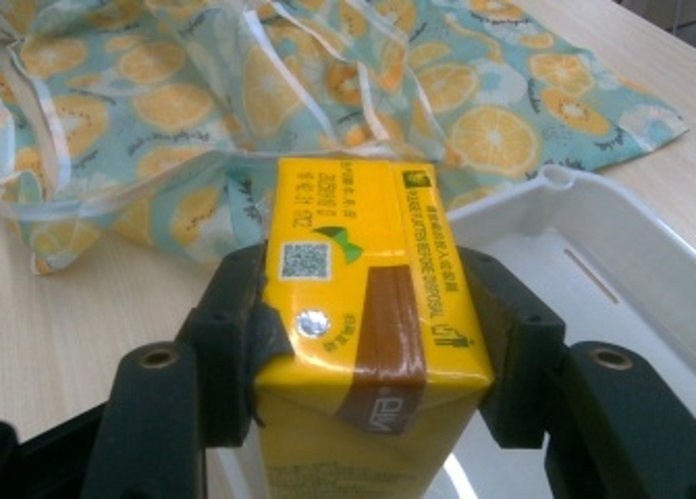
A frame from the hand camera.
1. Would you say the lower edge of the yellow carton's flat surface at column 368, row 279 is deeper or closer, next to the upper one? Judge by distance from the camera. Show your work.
Normal (right, down, forward): (0.14, -0.67, -0.73)
Result: closer
